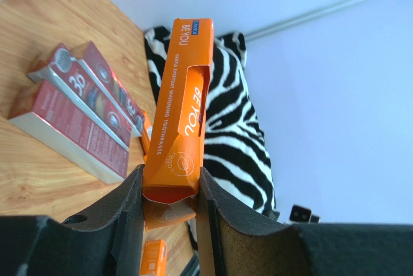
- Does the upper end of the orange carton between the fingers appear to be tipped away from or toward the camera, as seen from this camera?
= away from the camera
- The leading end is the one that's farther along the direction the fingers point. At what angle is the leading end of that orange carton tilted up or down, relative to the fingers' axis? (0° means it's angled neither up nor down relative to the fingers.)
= up by 9 degrees
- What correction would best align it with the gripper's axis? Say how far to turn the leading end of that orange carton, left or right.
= turn it left by 6 degrees
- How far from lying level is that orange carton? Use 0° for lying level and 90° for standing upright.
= 7 degrees
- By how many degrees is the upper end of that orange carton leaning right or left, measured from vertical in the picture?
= right by 7 degrees
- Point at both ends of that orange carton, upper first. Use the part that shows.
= (192,16) and (165,231)
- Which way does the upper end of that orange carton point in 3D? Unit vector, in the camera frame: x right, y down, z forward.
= [0.05, -0.85, 0.52]
